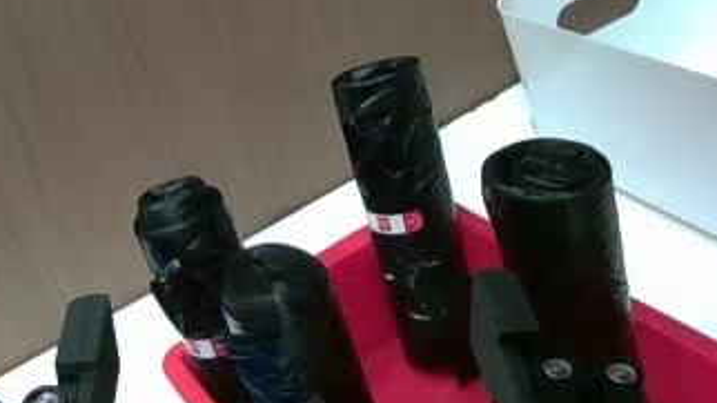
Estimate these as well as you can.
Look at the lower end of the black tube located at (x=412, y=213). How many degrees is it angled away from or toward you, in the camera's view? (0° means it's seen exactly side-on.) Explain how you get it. Ends: lower (x=447, y=378); upper (x=379, y=61)
Axis, upper to lower (right, down, forward): (0.20, 0.90, 0.38)
Result: 25° away from me
